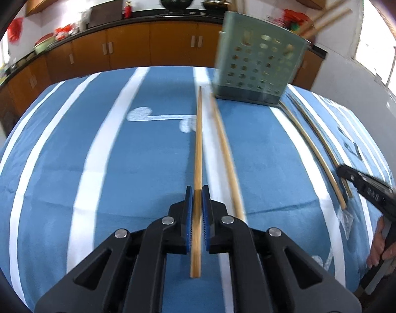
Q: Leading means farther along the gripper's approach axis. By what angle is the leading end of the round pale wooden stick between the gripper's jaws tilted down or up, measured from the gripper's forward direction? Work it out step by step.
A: Ends: upper (199,86); lower (196,277)
Axis, lower to upper (right, down, forward): (0.02, -0.80, 0.60)
Fingers: (-0.01, -0.29, 0.96)
Result: up by 36°
